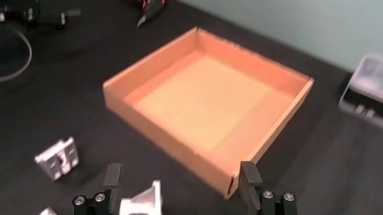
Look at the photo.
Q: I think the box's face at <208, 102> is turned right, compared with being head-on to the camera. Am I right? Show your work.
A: Normal (right, down, forward): x=0.09, y=-0.70, z=-0.71
Result: Yes
